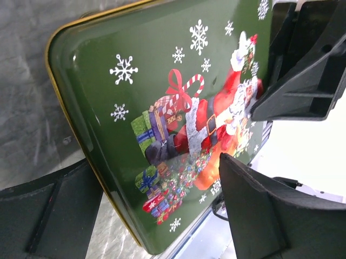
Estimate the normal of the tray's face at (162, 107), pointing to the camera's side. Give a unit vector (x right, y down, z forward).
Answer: x=0.66, y=0.32, z=-0.67
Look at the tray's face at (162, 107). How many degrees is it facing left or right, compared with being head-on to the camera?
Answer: 41° right
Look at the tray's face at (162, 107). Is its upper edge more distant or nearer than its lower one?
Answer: nearer
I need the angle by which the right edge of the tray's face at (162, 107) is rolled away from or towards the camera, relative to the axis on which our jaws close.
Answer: 42° away
